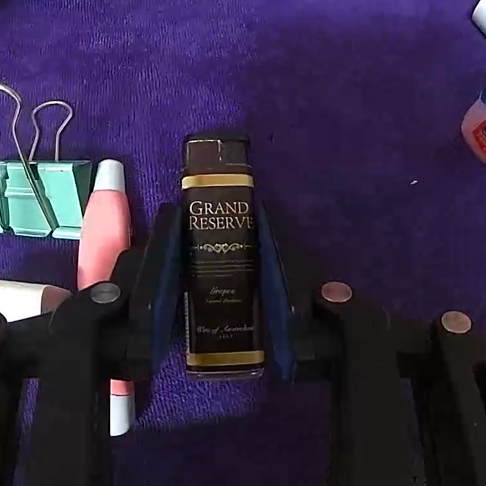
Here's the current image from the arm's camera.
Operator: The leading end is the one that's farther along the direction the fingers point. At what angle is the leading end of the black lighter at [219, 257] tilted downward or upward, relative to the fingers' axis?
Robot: 46° upward
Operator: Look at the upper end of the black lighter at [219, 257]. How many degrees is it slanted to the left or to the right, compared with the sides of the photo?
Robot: 2° to the left
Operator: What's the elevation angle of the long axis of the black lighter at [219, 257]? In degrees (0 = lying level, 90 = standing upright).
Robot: 0°
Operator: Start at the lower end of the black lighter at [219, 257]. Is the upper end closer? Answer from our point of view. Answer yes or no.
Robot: no
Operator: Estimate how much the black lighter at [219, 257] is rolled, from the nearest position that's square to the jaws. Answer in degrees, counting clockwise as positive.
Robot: -2
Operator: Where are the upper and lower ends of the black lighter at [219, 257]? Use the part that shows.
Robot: [215, 133] and [223, 379]
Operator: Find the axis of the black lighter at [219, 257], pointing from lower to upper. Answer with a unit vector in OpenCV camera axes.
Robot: (-0.05, -0.98, 0.18)
